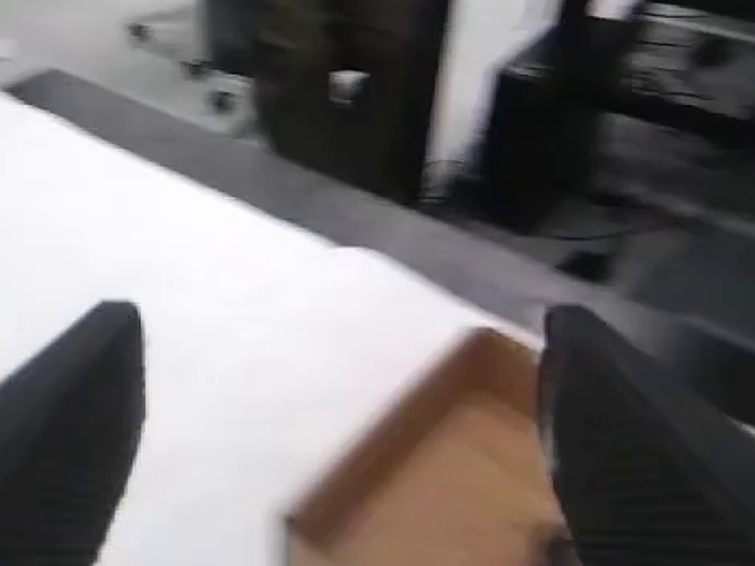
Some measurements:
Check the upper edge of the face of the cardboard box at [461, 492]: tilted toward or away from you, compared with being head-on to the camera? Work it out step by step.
Normal (right, down, forward): (0.07, -0.74, -0.67)
Result: away
